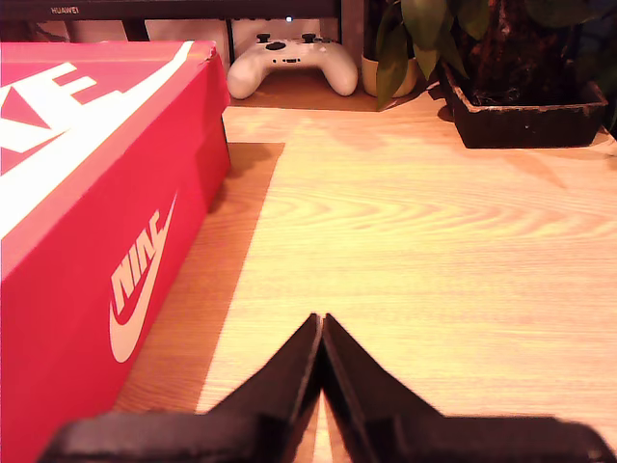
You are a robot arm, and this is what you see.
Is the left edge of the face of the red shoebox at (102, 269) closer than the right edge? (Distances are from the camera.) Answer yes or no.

yes

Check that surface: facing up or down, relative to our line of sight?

down

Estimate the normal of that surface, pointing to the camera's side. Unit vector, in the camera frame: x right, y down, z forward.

x=0.99, y=0.08, z=-0.09

